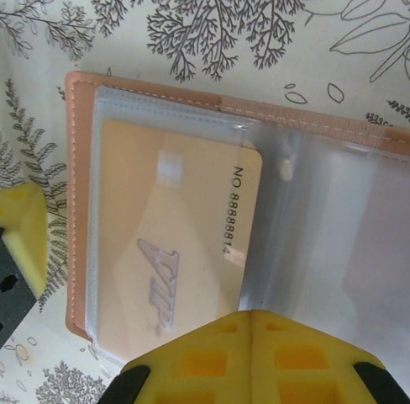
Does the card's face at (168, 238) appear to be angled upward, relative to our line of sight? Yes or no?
No

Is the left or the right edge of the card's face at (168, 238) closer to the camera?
Right

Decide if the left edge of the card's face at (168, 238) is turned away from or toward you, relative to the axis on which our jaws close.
Away

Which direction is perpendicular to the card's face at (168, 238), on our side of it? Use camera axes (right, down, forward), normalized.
(-0.52, 0.19, -0.83)

